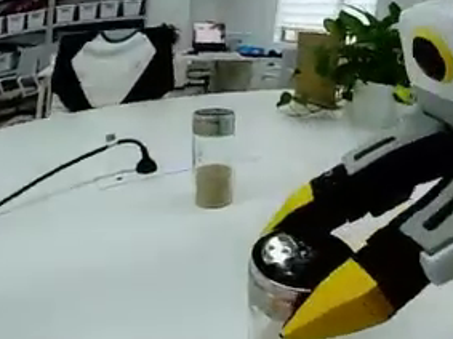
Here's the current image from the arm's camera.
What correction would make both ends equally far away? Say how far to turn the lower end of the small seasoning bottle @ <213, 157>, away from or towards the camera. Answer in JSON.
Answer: {"turn": "towards", "degrees": 21}
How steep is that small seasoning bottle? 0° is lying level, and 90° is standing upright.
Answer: 89°.
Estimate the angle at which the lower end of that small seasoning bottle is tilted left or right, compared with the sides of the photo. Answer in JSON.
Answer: {"direction": "left", "degrees": 1}
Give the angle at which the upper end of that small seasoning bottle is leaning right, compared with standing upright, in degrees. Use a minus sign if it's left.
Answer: 1
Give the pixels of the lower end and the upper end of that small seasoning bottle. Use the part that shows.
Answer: <213, 207> and <215, 107>
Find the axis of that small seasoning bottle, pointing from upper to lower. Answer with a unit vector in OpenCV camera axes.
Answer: [-0.02, 0.92, 0.39]
